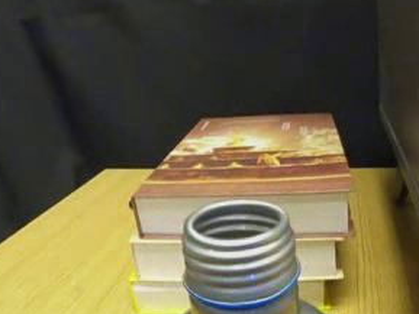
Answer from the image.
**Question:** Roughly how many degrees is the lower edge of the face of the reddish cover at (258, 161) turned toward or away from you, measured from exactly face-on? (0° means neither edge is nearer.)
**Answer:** 68° toward

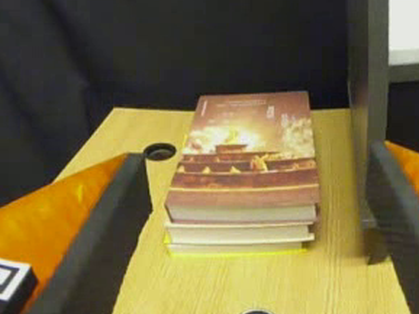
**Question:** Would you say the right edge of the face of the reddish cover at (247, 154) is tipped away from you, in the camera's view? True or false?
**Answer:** false

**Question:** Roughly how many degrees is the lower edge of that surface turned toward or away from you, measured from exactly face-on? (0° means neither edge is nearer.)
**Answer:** 47° toward

